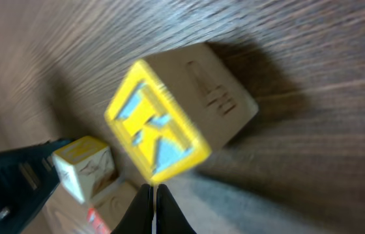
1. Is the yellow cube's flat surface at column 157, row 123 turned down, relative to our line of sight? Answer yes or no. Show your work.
Normal (right, down, forward): x=-0.59, y=0.36, z=-0.73
Result: Yes
